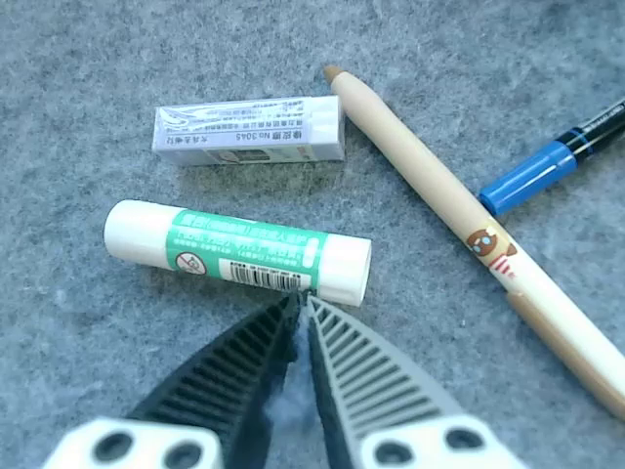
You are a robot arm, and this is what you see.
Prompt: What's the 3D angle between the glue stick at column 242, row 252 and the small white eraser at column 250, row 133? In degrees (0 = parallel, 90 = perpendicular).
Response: 9°

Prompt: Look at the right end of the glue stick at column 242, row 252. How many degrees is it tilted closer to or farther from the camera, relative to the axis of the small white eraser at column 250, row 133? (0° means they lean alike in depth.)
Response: 1° closer to the camera

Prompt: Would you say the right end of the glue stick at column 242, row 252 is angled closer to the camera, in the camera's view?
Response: yes

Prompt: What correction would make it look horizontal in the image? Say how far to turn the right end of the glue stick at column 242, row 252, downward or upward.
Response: turn it 10° upward

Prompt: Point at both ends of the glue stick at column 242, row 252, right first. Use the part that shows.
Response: column 367, row 275 and column 104, row 227

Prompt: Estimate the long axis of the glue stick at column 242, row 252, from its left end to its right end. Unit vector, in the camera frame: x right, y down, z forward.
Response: [0.96, 0.16, -0.22]

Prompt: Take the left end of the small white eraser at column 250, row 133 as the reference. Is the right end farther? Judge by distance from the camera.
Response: no

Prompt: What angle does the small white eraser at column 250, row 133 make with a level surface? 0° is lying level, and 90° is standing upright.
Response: 1°

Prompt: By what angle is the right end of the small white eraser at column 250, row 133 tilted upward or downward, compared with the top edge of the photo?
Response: 3° upward

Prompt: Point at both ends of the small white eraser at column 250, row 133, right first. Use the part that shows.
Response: column 344, row 128 and column 151, row 137

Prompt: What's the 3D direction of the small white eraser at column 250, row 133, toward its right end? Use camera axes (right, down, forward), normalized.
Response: [0.98, 0.00, -0.19]

